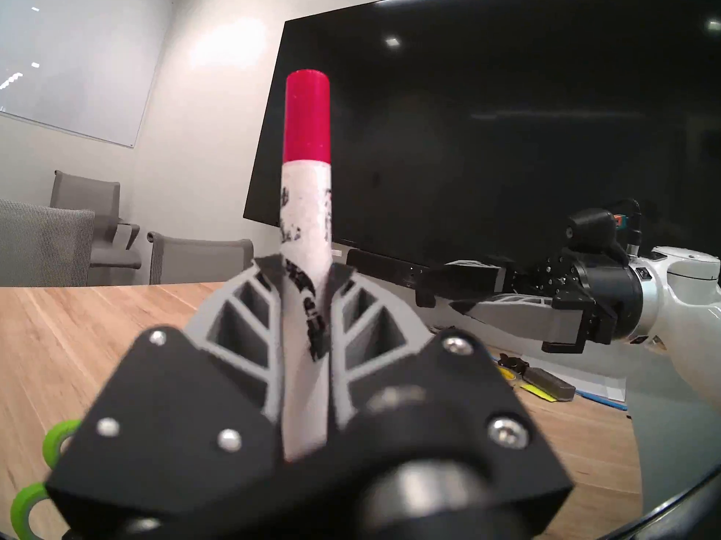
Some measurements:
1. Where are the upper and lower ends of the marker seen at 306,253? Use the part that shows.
308,70 and 304,460
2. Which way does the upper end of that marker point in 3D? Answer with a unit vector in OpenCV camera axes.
x=-0.01, y=-1.00, z=-0.01
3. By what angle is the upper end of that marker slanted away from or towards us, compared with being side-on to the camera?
3° away
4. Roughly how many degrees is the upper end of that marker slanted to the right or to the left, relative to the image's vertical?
1° right
